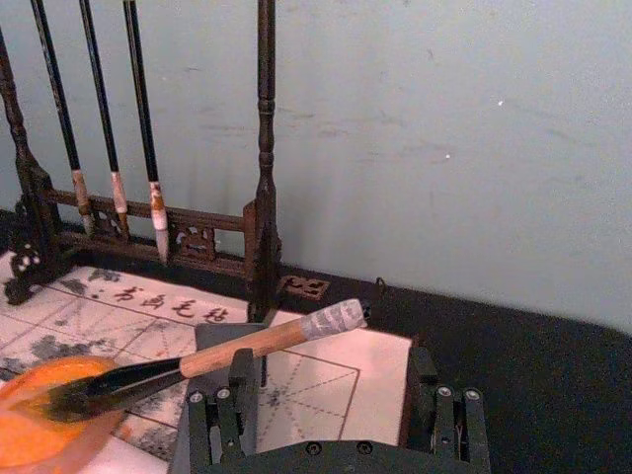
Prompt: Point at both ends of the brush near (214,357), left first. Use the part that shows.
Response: (14,423) and (367,306)

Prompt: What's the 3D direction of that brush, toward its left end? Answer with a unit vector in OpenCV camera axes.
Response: [-0.87, 0.37, 0.33]

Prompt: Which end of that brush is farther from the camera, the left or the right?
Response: the left end

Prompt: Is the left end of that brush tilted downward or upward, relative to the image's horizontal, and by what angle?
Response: 18 deg downward

